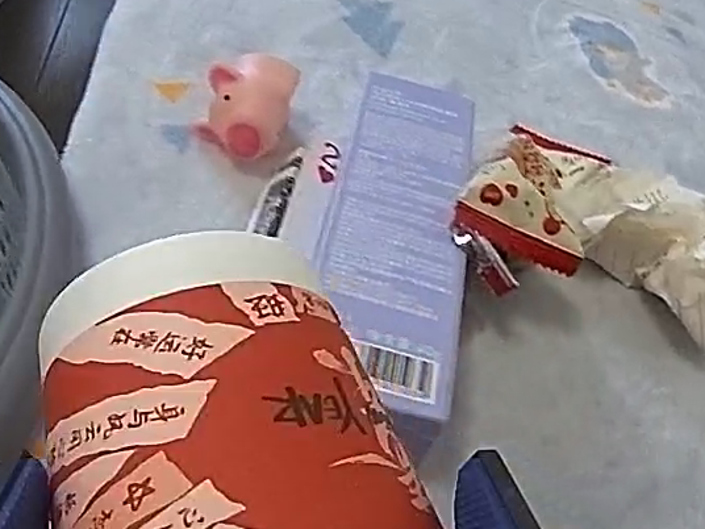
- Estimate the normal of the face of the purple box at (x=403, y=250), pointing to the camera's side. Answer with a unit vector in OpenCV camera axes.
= [0.21, -0.67, -0.71]
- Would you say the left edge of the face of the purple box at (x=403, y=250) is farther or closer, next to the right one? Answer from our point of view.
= Closer.
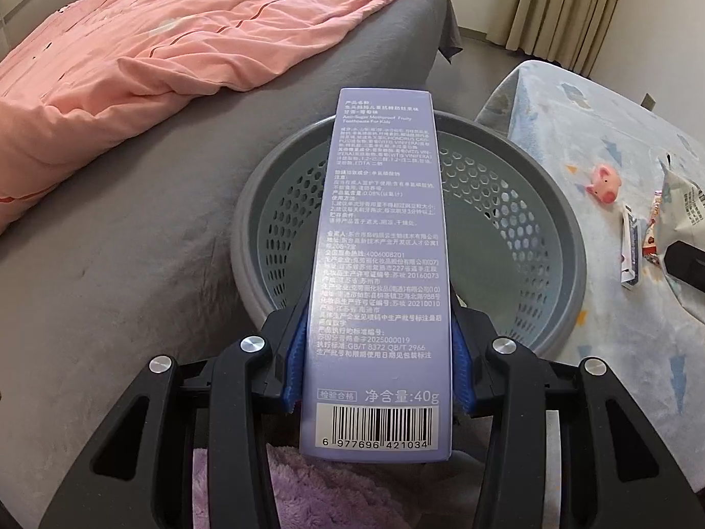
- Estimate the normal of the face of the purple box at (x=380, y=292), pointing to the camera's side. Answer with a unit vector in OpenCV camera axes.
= [-0.05, -0.35, -0.94]
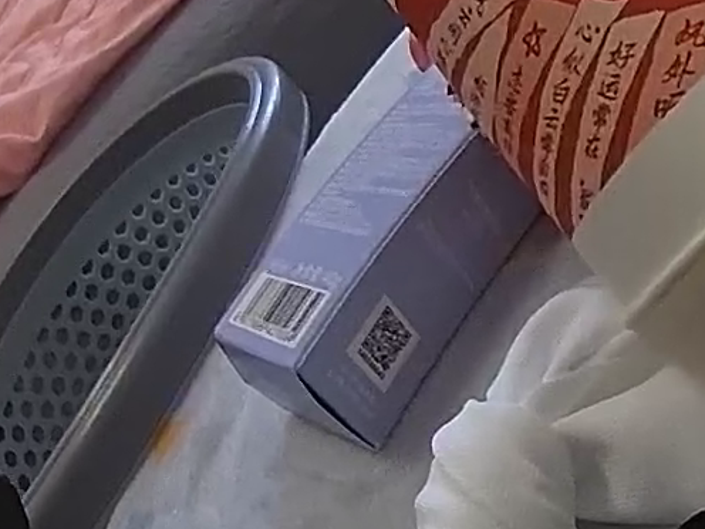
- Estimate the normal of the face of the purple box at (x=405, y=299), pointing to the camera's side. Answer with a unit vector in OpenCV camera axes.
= [0.53, 0.12, -0.84]
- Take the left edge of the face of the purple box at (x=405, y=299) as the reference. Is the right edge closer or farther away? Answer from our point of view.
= Farther away.
